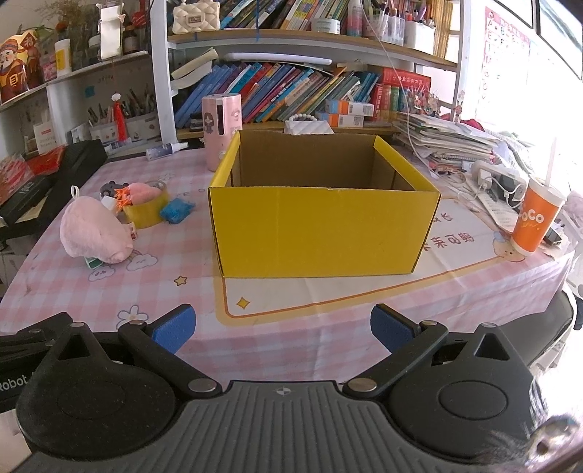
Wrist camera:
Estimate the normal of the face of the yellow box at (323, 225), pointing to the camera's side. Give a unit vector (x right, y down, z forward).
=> x=0.07, y=0.60, z=-0.80
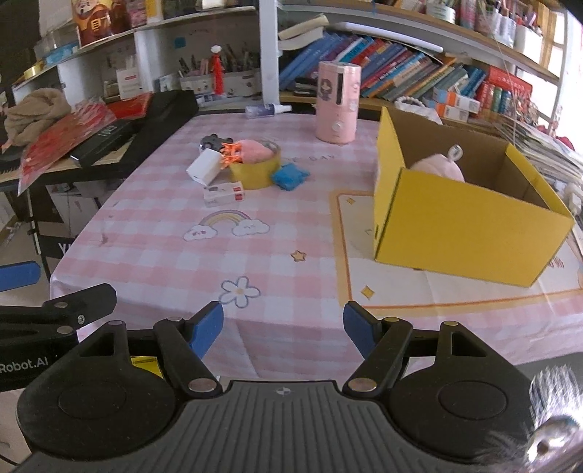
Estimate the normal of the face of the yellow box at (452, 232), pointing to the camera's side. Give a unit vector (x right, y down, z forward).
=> x=-0.23, y=0.67, z=-0.70
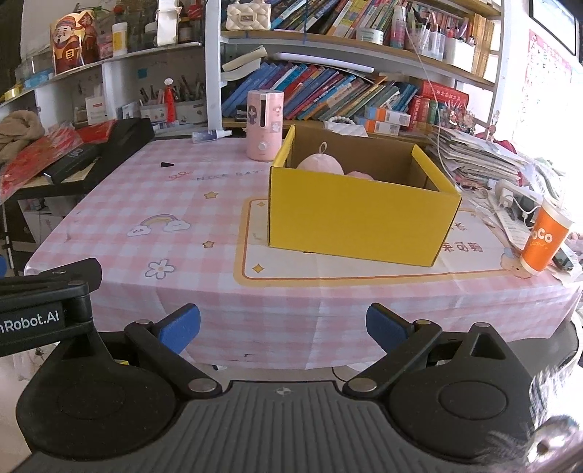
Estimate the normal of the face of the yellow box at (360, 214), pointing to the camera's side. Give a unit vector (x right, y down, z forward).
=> x=-0.12, y=0.60, z=-0.79
